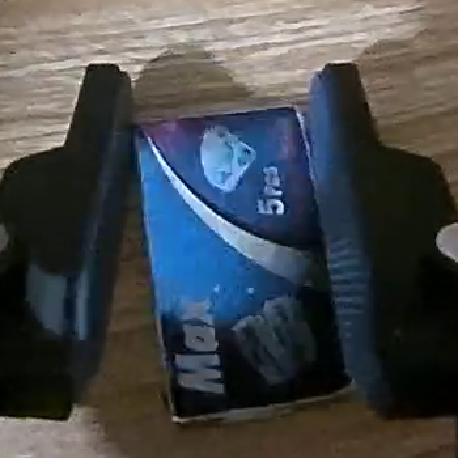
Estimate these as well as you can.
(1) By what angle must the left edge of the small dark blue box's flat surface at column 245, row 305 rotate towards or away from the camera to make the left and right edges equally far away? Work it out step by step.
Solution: Normal (right, down, forward): x=0.06, y=-0.14, z=-0.99
Result: Turn it away from the camera by 5 deg.
